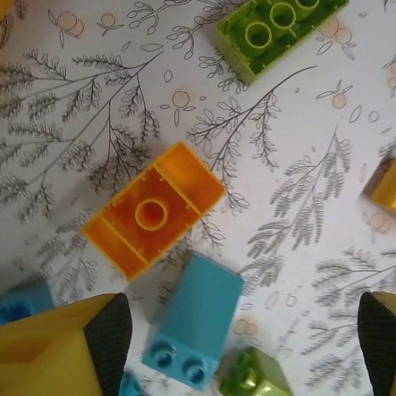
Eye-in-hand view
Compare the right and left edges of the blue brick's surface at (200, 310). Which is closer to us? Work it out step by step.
Normal (right, down, forward): (0.35, -0.53, -0.78)
Result: the left edge

